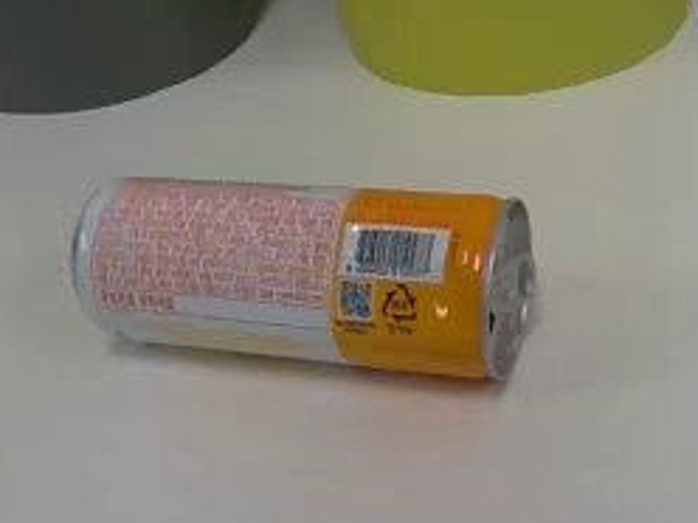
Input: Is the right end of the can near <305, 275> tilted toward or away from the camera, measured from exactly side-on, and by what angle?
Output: 24° toward
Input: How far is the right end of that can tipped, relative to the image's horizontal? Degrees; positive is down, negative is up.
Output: 5
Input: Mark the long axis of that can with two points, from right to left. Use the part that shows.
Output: <533, 295> and <73, 256>
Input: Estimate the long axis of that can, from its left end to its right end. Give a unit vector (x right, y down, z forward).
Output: x=0.93, y=0.07, z=-0.36
